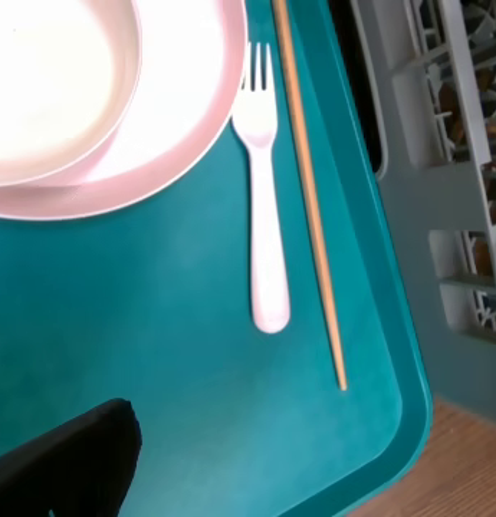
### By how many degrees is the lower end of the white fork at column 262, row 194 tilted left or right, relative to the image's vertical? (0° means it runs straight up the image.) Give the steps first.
Ends: lower column 273, row 332; upper column 251, row 43
Result: right by 4 deg

